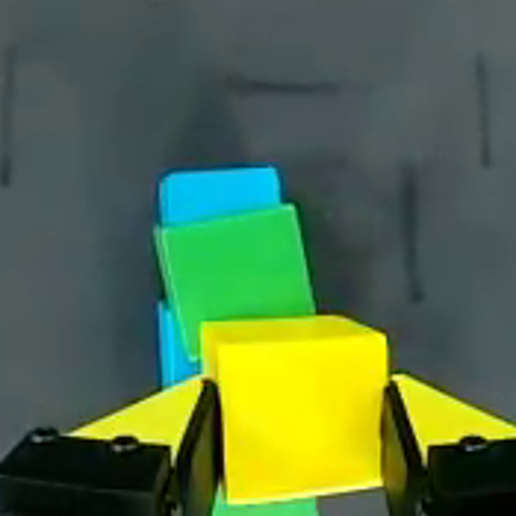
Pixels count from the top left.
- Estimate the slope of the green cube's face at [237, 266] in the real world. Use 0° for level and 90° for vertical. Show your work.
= Normal (right, down, forward): x=0.20, y=0.05, z=-0.98
Up: x=0.21, y=0.04, z=-0.98
Result: 1°.
